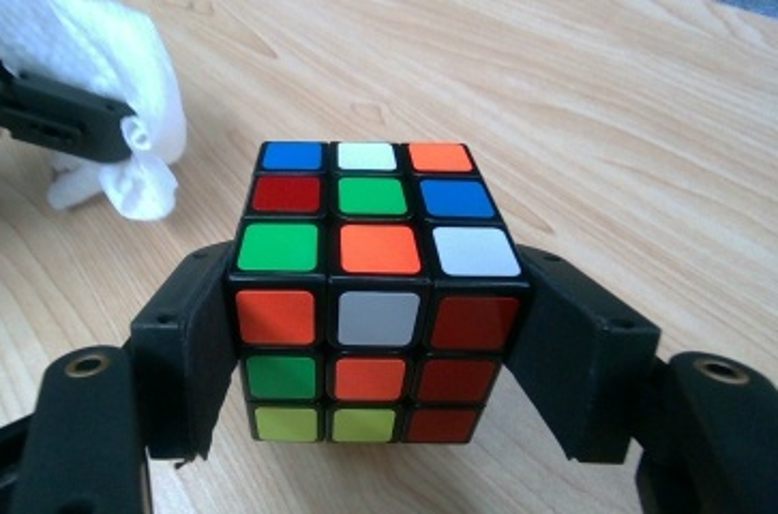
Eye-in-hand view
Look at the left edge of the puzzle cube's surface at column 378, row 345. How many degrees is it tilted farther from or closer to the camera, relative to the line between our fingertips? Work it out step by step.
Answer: Normal (right, down, forward): [0.08, 0.60, -0.80]
Line between the fingertips: [0.99, 0.01, 0.15]
Result: 2 deg farther from the camera
